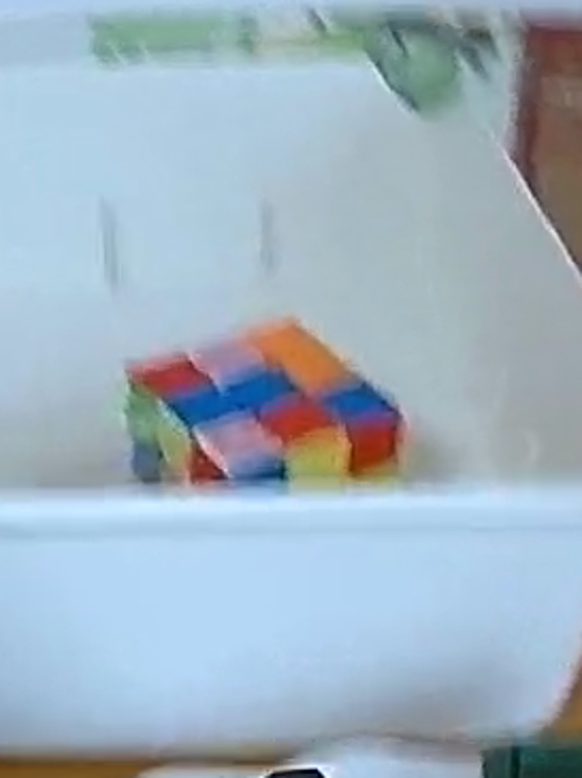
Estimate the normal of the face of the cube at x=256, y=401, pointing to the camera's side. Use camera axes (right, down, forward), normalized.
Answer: x=0.04, y=-0.83, z=-0.56
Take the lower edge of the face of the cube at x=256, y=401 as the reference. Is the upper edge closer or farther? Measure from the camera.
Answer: Farther
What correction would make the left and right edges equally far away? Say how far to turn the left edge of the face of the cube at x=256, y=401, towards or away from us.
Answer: Turn it away from us by 2 degrees
